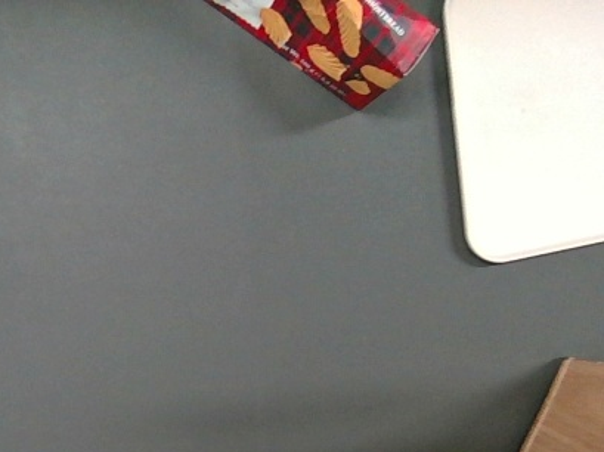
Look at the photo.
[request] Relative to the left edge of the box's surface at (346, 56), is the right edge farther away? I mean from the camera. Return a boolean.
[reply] false
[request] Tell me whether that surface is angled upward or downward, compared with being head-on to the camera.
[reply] downward
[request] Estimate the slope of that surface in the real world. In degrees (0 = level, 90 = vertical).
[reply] 85°
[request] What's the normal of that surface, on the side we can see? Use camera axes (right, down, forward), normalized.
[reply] (-0.60, 0.75, -0.28)
